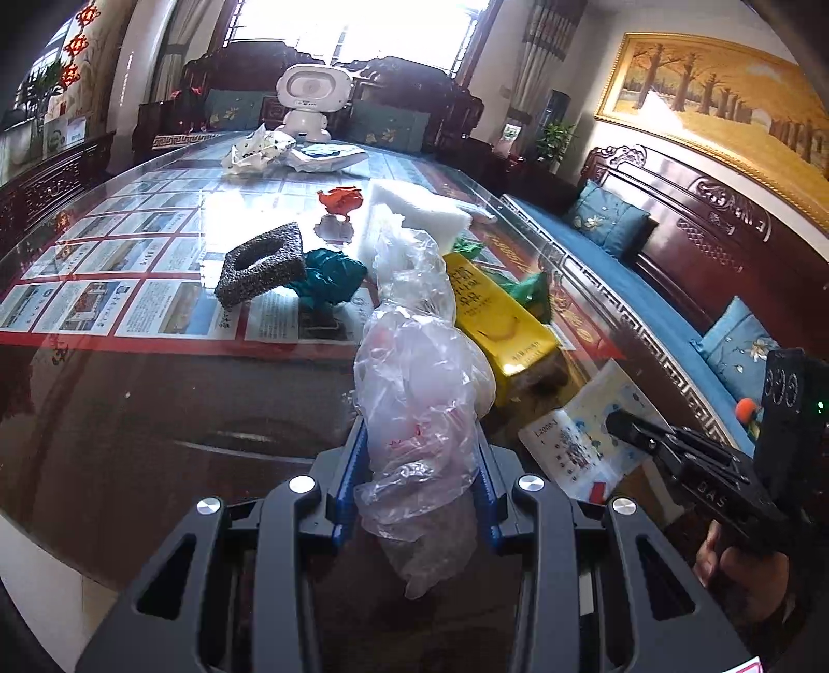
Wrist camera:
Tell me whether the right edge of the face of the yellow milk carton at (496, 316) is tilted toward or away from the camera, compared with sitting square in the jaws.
toward the camera

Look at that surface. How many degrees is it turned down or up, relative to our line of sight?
40° up

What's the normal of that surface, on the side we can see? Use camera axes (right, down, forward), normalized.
(-0.17, -0.60, -0.78)

